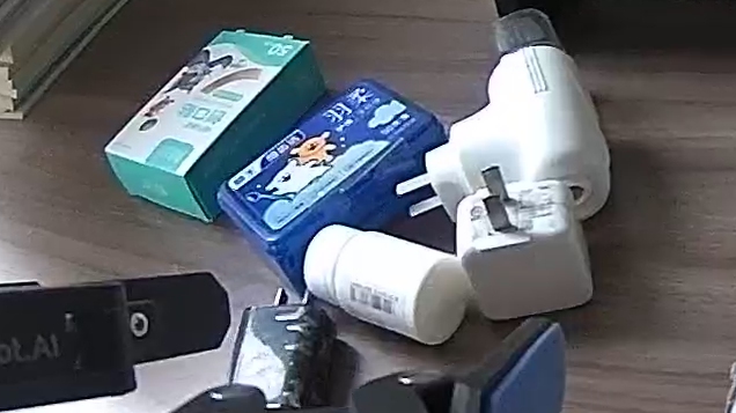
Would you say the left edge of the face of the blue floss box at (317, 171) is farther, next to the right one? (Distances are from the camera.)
Yes
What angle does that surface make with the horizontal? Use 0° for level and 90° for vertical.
1 deg
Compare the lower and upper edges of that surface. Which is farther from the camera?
Upper
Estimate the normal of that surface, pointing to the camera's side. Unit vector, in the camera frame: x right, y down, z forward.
(-0.35, -0.69, -0.64)
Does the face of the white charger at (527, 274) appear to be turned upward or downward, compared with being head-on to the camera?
Down
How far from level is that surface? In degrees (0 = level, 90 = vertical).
89 deg
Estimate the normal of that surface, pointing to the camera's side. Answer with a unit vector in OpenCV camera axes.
(-0.12, 0.68, -0.72)
